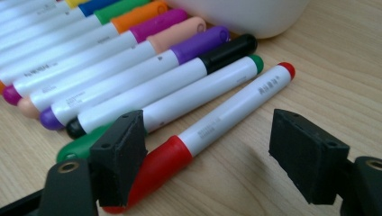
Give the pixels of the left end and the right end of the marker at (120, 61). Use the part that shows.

(18, 108) and (204, 22)

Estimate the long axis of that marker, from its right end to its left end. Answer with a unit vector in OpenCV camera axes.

[-0.84, 0.48, -0.24]

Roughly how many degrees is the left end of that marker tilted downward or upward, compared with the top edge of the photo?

Downward by 25 degrees.

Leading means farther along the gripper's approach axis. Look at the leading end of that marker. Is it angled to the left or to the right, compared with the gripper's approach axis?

To the right.

